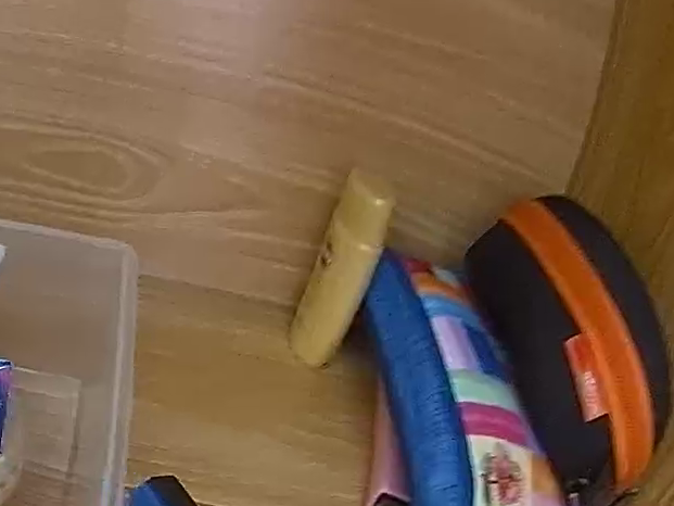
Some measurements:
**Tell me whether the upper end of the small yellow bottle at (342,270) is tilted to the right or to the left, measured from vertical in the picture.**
to the right

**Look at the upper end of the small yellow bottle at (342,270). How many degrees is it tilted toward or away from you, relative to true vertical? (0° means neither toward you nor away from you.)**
toward me by 1°

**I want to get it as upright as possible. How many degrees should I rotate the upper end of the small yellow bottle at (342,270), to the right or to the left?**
turn it to the right by 1°

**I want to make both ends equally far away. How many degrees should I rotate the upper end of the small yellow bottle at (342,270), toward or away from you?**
turn it away from me by 27°

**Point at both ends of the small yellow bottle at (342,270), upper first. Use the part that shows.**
(375,175) and (302,363)

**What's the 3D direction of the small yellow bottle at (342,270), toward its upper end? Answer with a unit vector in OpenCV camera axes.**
[0.35, -0.83, -0.43]

